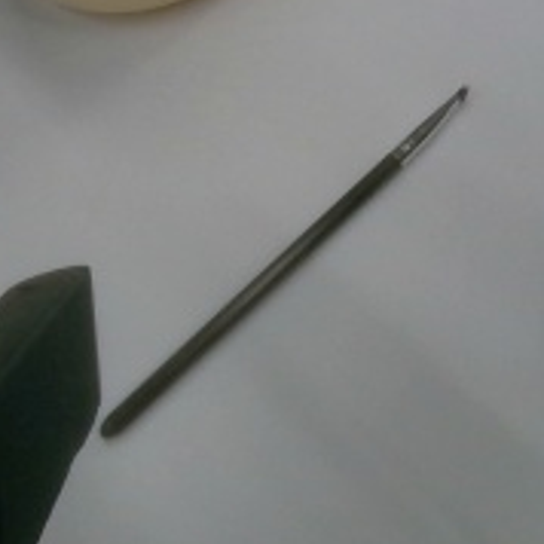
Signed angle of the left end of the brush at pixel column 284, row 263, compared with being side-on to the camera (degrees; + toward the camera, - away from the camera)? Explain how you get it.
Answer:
Ends: left column 101, row 434; right column 469, row 90
Axis, right to left (right, down, forward): x=-0.71, y=0.66, z=-0.25
Result: 18
